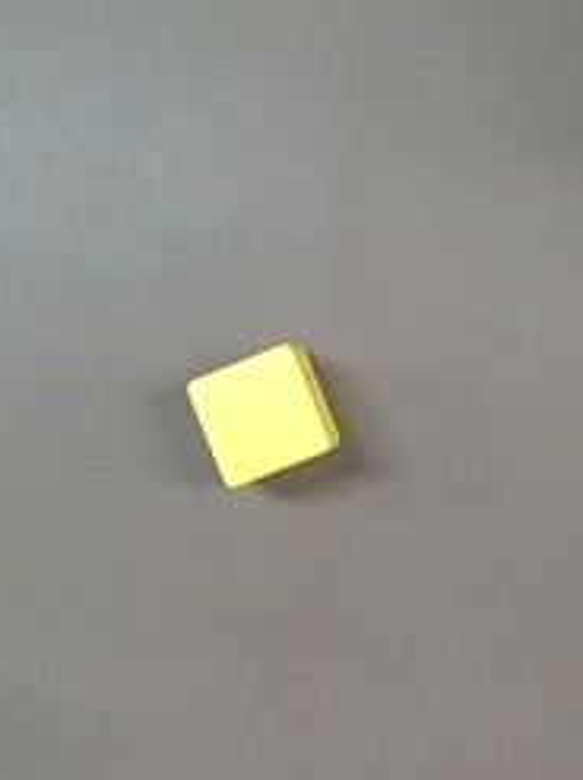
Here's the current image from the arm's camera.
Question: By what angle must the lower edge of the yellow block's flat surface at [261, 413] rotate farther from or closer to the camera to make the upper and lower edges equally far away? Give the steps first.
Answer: Normal (right, down, forward): [-0.17, -0.01, -0.99]
Result: 0 deg.

